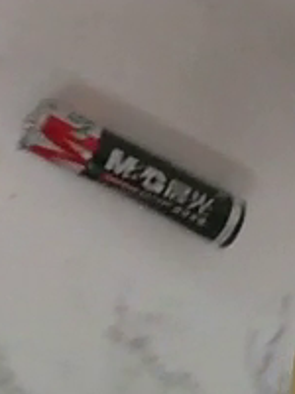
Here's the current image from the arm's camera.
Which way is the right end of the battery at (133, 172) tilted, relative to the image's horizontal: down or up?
Down

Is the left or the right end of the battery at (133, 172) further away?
Right

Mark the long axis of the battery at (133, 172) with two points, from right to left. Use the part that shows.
(240, 230) and (28, 116)

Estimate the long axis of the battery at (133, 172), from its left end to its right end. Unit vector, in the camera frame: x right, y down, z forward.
[0.86, 0.45, 0.25]

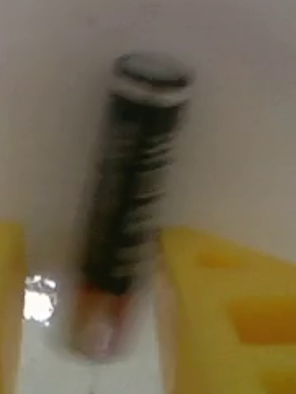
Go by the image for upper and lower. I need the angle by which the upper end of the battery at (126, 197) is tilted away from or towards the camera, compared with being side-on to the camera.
Towards by 32 degrees

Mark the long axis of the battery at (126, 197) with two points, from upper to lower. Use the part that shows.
(155, 52) and (92, 359)

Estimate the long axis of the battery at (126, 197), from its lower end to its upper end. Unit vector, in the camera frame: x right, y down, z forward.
[0.20, -0.84, -0.50]

